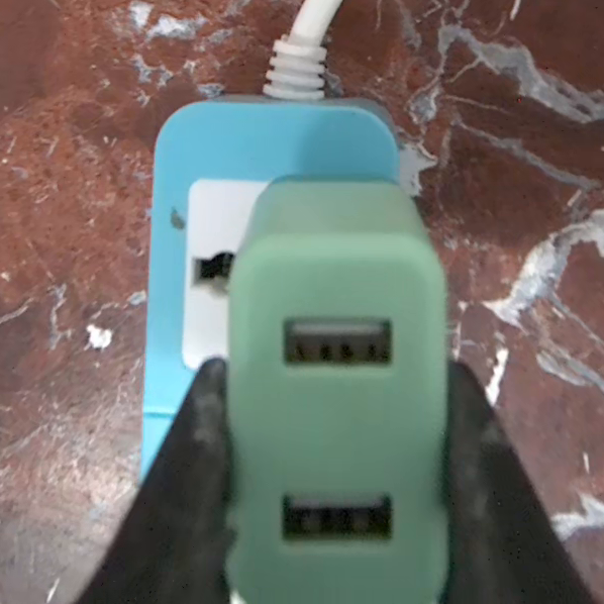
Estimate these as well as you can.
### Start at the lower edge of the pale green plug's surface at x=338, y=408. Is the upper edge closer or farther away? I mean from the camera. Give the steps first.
Normal (right, down, forward): [-0.04, 0.32, -0.95]
Result: Closer.

